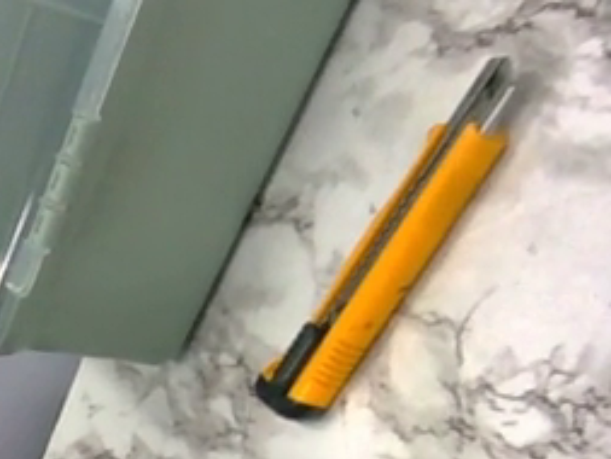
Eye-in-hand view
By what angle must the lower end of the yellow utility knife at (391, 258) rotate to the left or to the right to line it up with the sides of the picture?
turn it right by 34 degrees

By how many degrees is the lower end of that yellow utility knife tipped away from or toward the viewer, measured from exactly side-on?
away by 7 degrees

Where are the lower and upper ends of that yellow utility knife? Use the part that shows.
(285, 416) and (523, 65)

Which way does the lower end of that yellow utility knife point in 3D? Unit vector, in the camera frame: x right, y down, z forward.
x=-0.47, y=0.87, z=0.13

